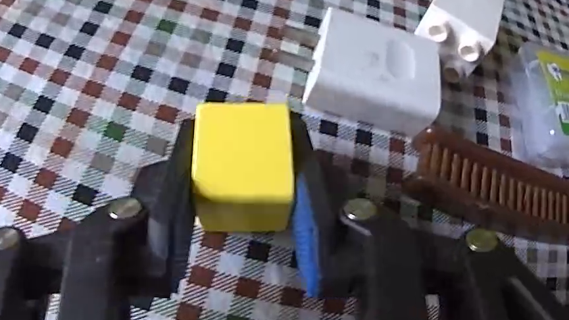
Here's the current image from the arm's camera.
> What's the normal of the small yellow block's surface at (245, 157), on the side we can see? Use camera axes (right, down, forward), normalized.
(0.08, -0.37, -0.93)
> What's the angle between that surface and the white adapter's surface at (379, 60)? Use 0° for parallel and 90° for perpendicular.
8 deg.
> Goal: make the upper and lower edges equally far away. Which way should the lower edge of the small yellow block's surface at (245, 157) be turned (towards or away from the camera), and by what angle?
Turn it 22 deg away from the camera.
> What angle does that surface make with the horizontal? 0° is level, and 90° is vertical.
9 deg.
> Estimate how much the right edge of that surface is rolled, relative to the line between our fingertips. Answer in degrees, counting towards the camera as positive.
1
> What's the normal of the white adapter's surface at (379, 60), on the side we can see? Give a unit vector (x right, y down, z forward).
(0.21, -0.34, -0.92)
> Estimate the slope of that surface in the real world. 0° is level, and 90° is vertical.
2 deg.
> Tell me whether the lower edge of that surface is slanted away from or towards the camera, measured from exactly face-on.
Towards the camera.
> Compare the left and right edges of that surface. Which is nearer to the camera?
The left edge.
